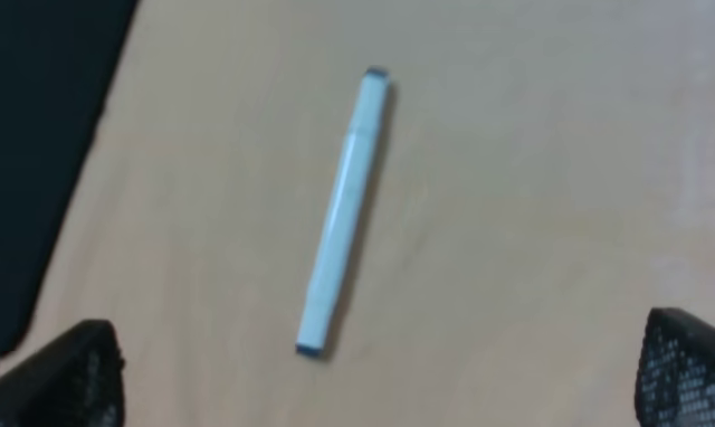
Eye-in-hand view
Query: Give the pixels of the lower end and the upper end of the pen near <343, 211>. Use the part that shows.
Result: <307, 356> and <379, 69>
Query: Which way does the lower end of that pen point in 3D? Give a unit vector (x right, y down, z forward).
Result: x=-0.24, y=0.97, z=-0.10
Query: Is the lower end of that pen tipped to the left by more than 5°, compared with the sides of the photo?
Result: yes
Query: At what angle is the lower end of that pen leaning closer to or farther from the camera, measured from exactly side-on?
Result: closer to the camera by 6°
